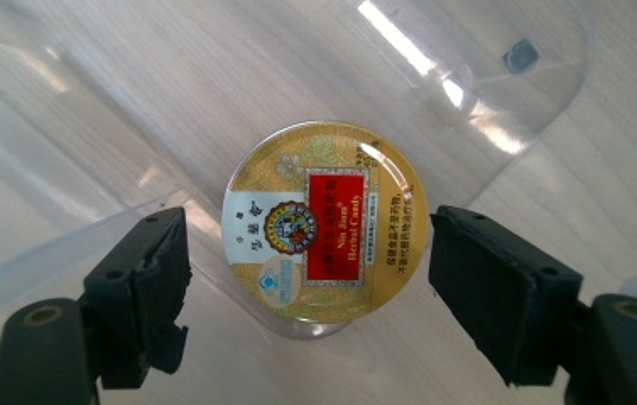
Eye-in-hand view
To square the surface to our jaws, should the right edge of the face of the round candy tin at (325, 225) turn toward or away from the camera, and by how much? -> 0 deg
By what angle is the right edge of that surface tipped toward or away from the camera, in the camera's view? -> 7 deg away from the camera
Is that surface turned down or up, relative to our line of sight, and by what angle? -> 12 deg down
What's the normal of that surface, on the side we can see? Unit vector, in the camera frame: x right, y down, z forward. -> (0.11, 0.15, -0.98)
